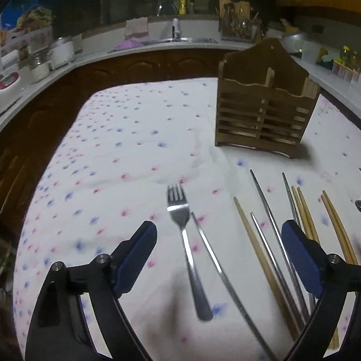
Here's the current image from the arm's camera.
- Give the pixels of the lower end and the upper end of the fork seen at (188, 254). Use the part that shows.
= (207, 321) and (174, 185)
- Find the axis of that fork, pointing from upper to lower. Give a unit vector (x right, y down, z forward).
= [0.15, 0.76, -0.63]
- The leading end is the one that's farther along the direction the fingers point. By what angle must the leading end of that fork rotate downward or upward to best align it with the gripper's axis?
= turn it 34 degrees downward
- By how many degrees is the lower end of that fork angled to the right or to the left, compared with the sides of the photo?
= 13 degrees to the right
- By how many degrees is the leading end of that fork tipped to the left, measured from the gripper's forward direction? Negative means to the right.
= 19
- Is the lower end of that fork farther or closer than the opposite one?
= closer
